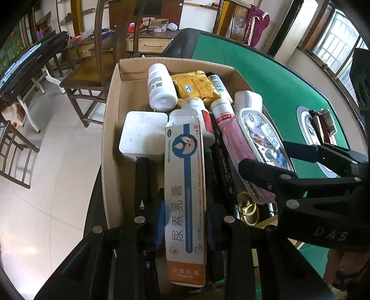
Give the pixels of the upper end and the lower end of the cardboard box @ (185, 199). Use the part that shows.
(185, 109) and (184, 287)

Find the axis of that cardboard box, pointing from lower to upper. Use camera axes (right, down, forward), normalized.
(0.01, -0.94, 0.35)

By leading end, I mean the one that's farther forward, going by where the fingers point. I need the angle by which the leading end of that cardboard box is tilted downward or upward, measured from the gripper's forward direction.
57 degrees upward

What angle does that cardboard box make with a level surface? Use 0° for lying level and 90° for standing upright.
7 degrees

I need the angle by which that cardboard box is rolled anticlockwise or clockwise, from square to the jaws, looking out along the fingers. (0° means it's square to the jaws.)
0 degrees

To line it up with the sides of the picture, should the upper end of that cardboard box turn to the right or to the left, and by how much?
0 degrees

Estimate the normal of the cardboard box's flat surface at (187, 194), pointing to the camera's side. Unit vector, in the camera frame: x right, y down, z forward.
(-0.34, -0.32, -0.88)

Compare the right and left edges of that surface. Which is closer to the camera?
the right edge

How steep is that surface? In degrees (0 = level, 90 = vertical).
30 degrees

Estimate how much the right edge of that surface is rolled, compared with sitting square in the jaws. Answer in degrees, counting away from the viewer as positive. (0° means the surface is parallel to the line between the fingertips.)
-21

